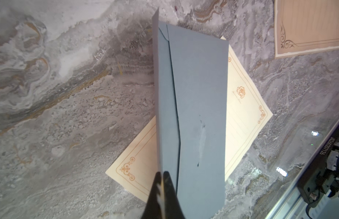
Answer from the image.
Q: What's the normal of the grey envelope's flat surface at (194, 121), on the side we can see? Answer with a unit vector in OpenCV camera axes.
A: (0.44, 0.10, -0.89)
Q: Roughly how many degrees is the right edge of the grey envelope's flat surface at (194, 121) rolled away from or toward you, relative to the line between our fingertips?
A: 23° away
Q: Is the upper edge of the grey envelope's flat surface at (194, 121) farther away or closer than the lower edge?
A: closer
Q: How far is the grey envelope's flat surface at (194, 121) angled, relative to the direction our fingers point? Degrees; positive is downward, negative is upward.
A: -21
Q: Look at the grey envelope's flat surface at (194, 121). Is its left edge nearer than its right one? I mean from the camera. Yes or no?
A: yes
